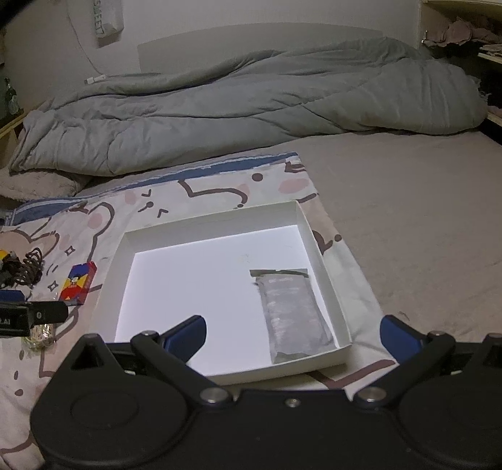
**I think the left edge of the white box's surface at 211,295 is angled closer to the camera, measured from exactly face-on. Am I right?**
nope

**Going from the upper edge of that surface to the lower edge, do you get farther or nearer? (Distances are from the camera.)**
nearer

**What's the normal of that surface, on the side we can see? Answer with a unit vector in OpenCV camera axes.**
[-0.15, -0.76, -0.63]

